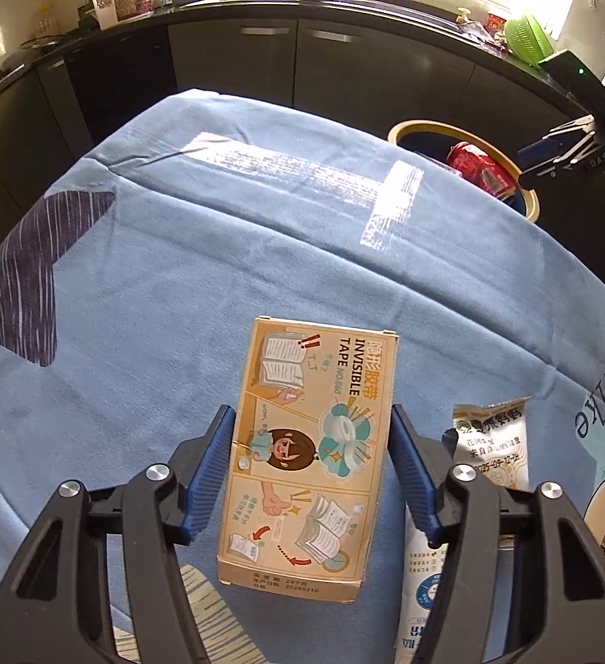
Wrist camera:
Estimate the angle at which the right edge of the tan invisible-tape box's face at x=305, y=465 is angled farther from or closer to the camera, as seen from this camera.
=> 4° closer to the camera
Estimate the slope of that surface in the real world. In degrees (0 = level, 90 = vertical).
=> 8°
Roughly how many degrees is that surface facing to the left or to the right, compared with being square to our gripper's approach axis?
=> 5° to the left
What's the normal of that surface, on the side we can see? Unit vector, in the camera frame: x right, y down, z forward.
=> (-0.08, -0.35, -0.93)
